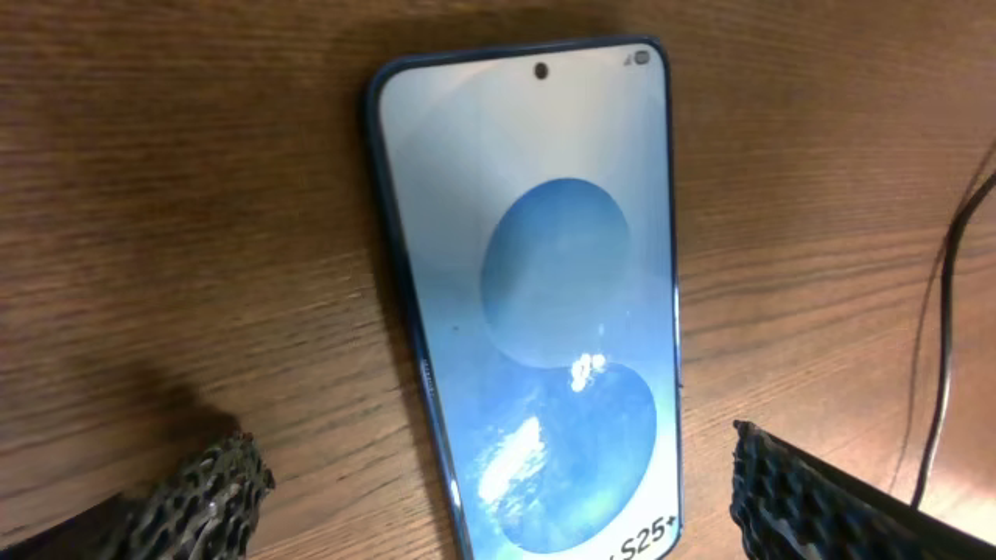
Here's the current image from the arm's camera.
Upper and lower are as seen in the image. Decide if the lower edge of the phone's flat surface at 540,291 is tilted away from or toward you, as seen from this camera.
away
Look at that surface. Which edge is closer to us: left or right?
left
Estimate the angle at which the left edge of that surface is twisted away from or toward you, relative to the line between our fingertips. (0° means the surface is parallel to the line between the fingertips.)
toward by 29 degrees
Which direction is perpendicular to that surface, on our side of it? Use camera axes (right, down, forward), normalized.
[0.49, 0.21, -0.85]
